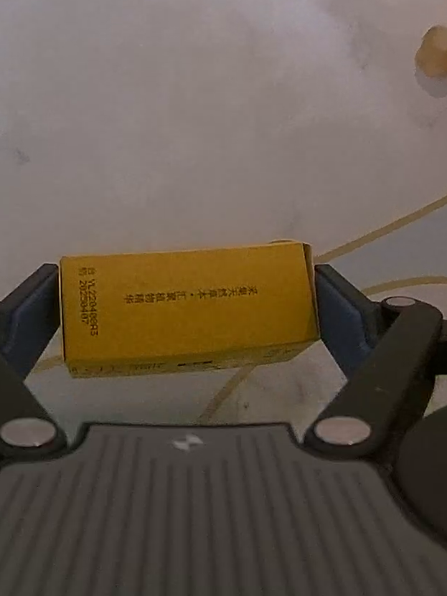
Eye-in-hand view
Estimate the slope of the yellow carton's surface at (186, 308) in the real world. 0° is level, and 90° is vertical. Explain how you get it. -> Normal (right, down, forward): [0.16, -0.19, -0.97]
Up: [0.18, -0.31, -0.93]
Result: 7 degrees
